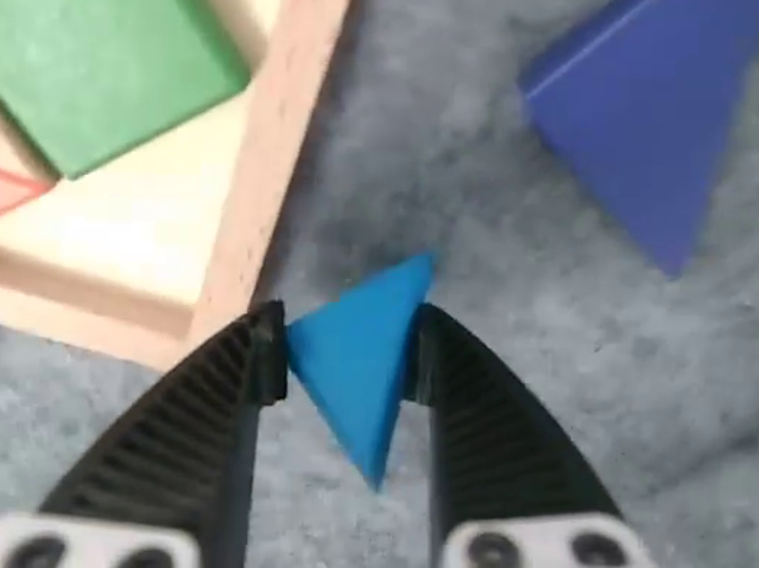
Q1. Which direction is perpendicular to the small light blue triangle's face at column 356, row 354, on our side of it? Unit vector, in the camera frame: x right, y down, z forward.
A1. [-0.07, -0.20, -0.98]

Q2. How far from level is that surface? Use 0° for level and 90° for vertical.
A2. 46°

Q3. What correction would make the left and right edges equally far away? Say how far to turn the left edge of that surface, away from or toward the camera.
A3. Turn it toward the camera by 6°

